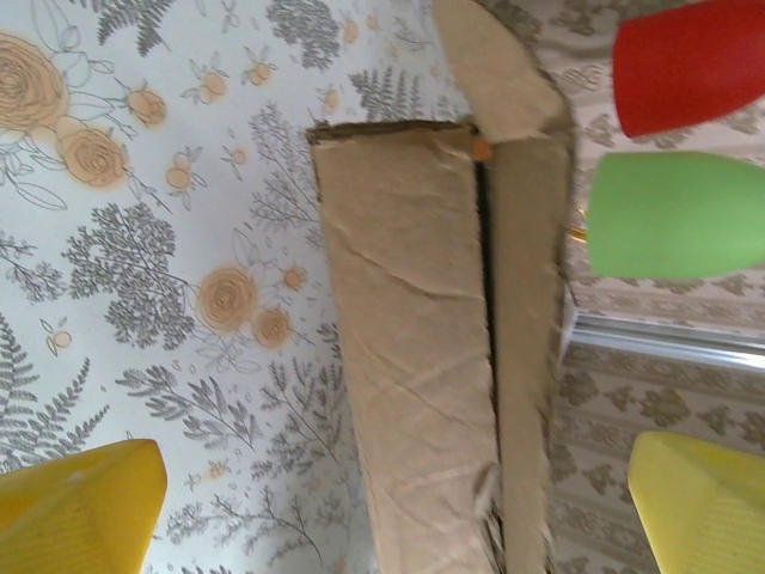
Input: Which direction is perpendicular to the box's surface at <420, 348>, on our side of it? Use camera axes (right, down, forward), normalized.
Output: [-0.30, 0.30, -0.90]
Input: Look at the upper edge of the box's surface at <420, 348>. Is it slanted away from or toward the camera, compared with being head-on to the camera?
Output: toward the camera
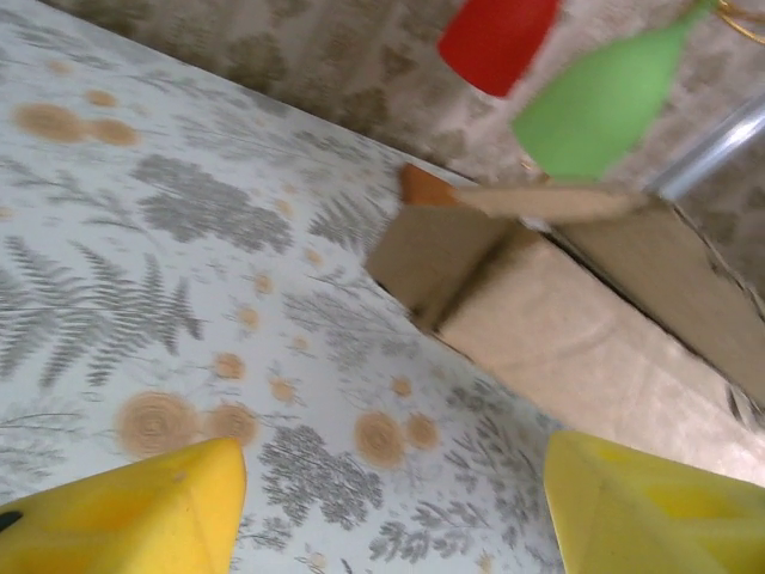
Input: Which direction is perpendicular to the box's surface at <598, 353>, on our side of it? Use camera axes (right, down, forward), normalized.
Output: [0.05, 0.39, -0.92]
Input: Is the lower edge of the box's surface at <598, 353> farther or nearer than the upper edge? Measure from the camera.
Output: farther
